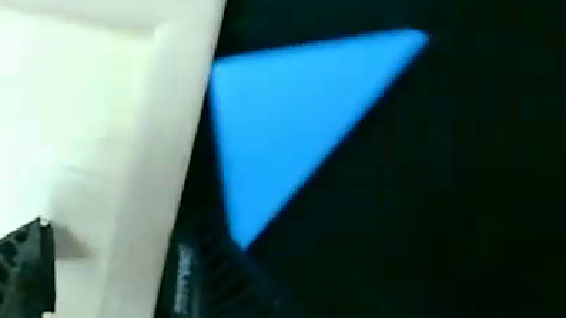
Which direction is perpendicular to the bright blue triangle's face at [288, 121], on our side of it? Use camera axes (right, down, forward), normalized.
(0.20, 0.31, -0.93)

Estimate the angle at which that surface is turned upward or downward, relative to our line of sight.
15° downward

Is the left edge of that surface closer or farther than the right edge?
Closer

